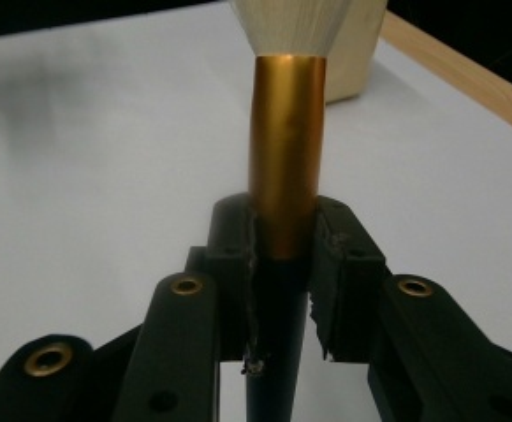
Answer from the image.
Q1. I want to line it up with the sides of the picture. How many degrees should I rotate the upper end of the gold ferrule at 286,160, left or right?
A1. turn it left by 3°

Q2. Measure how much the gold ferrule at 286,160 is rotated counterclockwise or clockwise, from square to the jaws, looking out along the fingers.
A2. clockwise by 1°

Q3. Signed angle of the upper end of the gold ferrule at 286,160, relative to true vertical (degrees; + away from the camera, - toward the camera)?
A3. 35

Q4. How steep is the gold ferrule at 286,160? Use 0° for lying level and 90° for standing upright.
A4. 55°

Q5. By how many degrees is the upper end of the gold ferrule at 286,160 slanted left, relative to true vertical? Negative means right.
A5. 3

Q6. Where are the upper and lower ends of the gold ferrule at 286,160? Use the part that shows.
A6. 291,55 and 280,258

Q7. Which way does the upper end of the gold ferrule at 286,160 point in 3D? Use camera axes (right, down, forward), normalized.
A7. (0.04, -0.97, -0.24)

